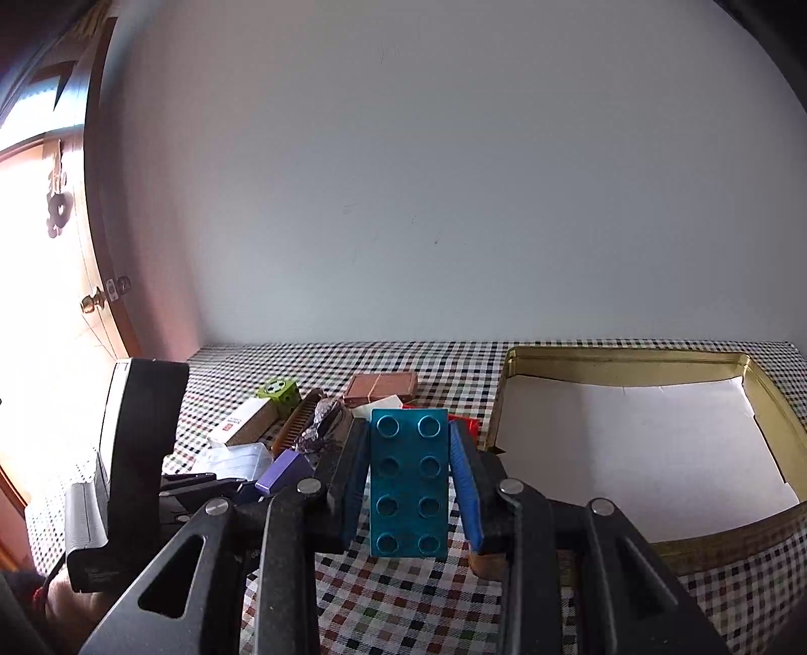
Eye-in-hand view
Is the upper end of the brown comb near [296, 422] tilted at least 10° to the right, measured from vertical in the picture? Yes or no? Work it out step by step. Ends: upper [320, 389]; lower [273, 456]
Result: Yes
